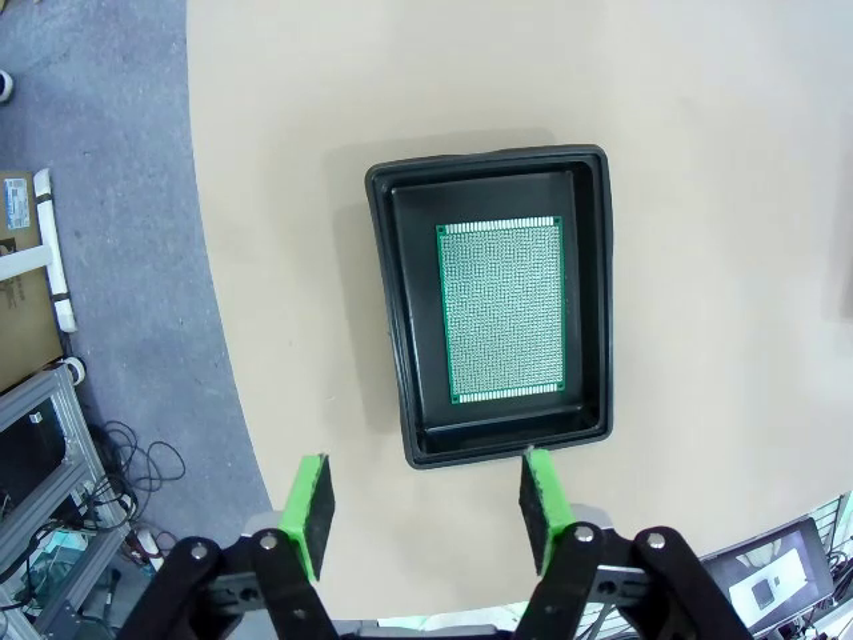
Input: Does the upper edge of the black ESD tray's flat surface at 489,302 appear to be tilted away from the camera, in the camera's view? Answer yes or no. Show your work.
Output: Normal (right, down, forward): [0.04, 0.28, -0.96]
Result: No
